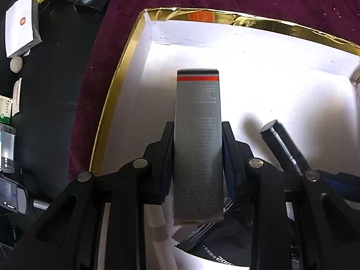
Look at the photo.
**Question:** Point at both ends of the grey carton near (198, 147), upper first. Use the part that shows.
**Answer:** (198, 68) and (197, 224)

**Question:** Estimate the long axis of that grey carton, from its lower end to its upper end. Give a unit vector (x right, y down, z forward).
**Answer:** [0.04, -0.99, 0.15]

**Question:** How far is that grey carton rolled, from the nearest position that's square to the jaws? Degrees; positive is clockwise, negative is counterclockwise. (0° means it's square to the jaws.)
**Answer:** 1

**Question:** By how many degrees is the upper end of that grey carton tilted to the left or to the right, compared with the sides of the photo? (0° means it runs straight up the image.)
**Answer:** 0°

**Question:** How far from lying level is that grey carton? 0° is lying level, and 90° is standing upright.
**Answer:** 4°

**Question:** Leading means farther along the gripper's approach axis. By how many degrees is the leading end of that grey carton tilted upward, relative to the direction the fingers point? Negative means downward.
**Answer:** 48

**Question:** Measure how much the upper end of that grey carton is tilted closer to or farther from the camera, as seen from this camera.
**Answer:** 6° farther

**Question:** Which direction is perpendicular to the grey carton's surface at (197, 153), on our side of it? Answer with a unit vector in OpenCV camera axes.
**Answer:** [-0.09, -0.16, -0.98]

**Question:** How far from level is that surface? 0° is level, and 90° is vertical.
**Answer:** 5°

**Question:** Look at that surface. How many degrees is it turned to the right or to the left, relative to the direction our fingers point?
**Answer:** 1° left

